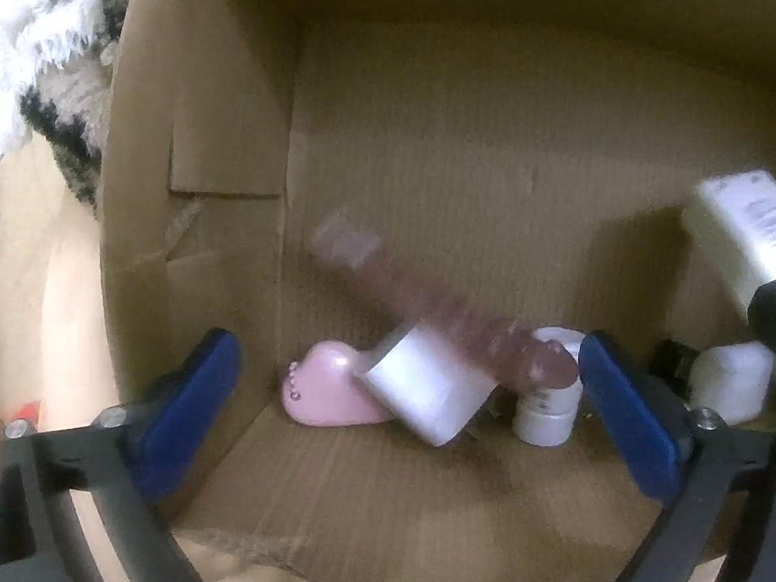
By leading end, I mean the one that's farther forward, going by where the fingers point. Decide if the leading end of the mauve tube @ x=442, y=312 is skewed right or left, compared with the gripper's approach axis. left
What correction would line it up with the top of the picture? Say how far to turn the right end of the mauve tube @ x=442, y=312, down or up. turn it 32 degrees up
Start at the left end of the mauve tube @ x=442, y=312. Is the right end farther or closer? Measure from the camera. closer
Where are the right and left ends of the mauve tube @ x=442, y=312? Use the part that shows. x=571, y=388 and x=316, y=229
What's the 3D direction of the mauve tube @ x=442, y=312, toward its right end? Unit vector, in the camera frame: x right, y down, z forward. (0.79, 0.53, -0.30)
